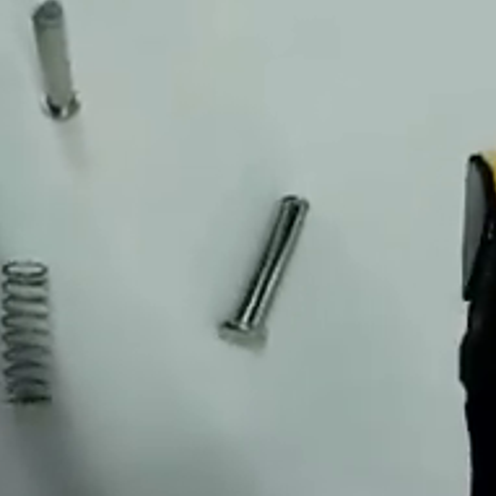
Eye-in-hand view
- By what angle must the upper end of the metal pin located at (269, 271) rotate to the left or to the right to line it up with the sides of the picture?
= Turn it 22° left.
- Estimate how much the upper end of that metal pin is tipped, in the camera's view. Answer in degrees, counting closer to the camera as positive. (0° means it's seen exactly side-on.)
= -19
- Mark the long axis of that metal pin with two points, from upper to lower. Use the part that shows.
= (297, 196) and (239, 344)
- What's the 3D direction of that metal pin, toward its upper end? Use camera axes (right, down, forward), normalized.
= x=0.33, y=-0.88, z=0.35
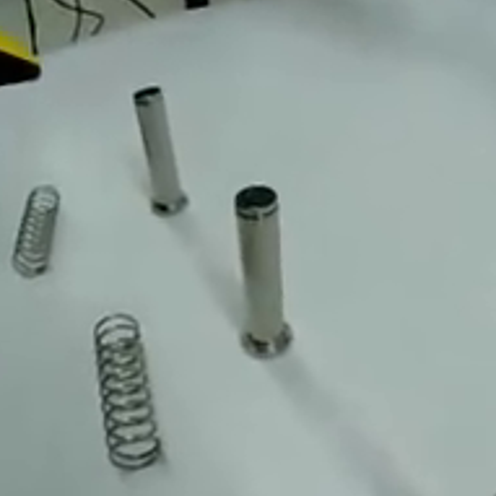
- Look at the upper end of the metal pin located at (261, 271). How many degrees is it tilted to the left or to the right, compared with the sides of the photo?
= 4° left.
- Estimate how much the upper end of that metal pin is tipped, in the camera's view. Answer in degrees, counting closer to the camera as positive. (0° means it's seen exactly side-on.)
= 43
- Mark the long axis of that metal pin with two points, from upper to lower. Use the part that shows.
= (255, 185) and (267, 357)
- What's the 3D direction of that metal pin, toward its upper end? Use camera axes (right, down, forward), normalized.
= x=-0.07, y=-0.77, z=-0.63
